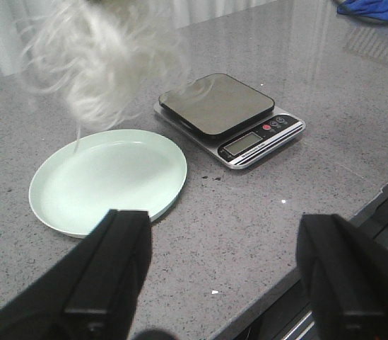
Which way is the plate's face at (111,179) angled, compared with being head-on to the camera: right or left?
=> left
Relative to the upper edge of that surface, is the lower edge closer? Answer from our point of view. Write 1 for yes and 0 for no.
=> 1
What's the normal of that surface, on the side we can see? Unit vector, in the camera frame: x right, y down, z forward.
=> x=-0.08, y=-0.72, z=-0.69
